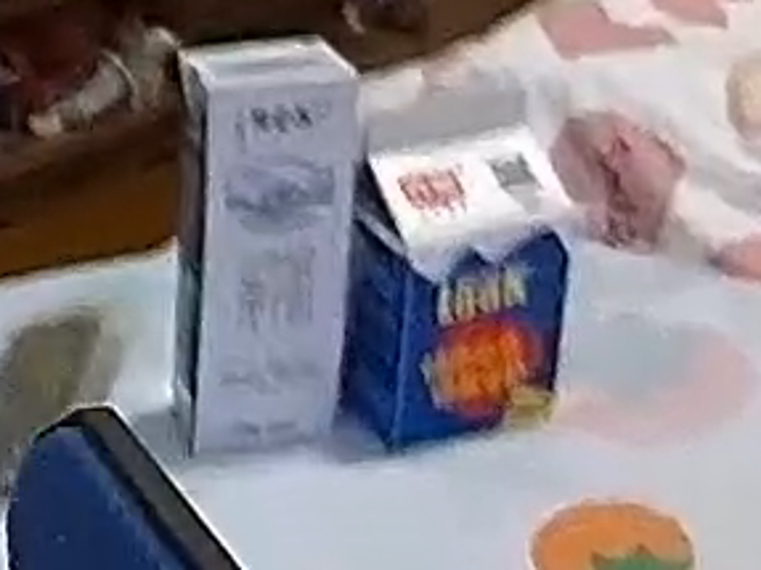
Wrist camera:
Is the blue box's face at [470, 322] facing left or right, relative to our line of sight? Right.
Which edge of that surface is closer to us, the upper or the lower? Upper.
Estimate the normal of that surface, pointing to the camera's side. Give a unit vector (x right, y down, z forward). x=0.49, y=0.34, z=-0.80
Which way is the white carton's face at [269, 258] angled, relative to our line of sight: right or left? Right.
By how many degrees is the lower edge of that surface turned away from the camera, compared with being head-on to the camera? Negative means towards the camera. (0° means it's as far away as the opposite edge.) 22
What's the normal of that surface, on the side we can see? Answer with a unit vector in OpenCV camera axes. x=0.35, y=0.37, z=-0.86
